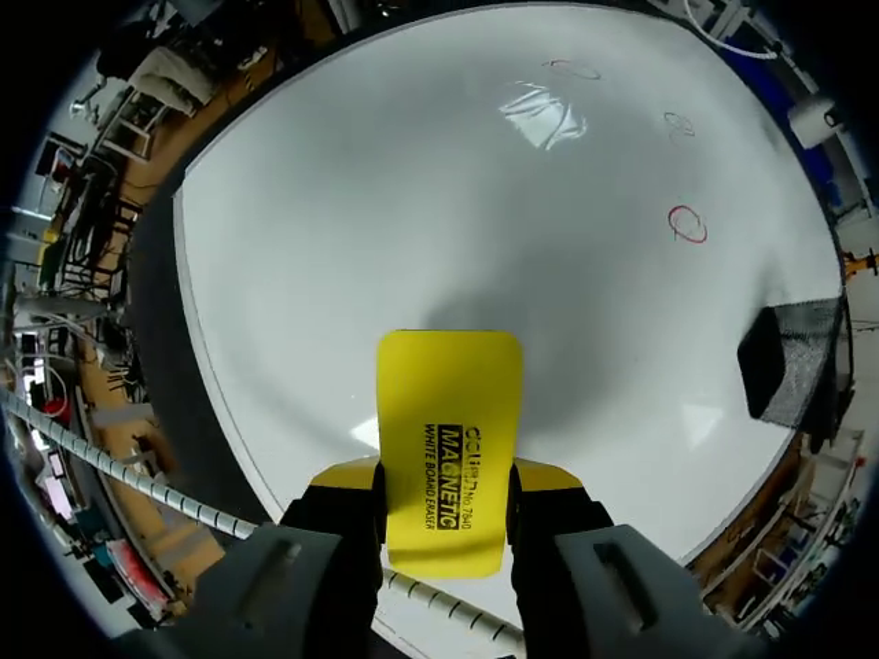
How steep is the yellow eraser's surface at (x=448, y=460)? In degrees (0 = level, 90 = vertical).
4 degrees

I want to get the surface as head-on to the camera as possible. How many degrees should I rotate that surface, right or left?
0 degrees

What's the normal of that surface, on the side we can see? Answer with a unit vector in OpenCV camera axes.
(-0.02, -0.06, -1.00)

